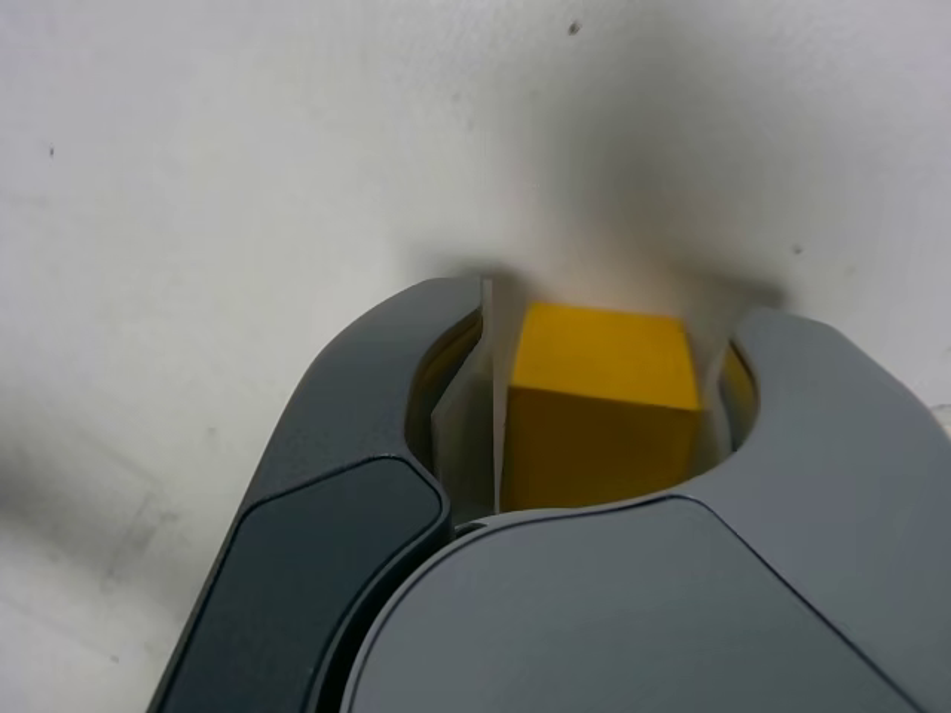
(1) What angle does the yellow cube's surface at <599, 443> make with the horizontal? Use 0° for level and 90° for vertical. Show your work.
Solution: Normal (right, down, forward): x=-0.22, y=0.32, z=-0.92
Up: x=-0.21, y=0.53, z=-0.82
Result: 13 degrees
